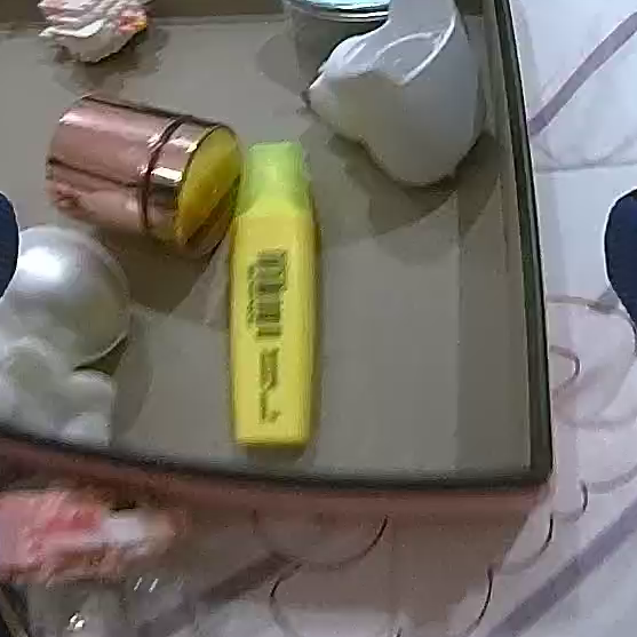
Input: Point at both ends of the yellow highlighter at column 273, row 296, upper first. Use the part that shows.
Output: column 276, row 140 and column 272, row 449
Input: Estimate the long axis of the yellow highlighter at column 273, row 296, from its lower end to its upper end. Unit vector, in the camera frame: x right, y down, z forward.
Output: [-0.02, -0.95, 0.31]
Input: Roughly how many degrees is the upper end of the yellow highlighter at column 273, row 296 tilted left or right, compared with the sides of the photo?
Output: 1 deg right
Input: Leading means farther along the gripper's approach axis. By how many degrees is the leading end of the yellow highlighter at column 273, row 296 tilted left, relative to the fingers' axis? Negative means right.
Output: 1
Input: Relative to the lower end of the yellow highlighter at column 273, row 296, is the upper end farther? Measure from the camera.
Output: Yep
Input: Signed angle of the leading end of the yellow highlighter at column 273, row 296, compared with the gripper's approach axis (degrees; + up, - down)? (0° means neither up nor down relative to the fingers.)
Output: 31
